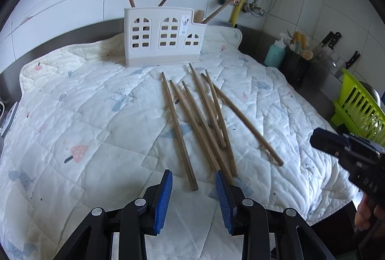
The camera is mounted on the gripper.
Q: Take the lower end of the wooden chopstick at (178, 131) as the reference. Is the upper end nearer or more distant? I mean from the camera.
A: more distant
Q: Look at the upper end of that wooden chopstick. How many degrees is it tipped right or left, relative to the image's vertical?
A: 16 deg left
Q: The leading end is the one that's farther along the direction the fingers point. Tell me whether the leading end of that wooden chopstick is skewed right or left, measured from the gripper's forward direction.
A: left
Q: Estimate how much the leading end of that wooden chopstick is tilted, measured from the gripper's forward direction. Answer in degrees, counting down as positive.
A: -38
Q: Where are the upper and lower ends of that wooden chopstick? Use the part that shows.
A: (162, 71) and (195, 190)
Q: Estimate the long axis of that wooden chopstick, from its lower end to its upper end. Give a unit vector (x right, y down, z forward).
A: x=-0.27, y=-0.75, z=0.61
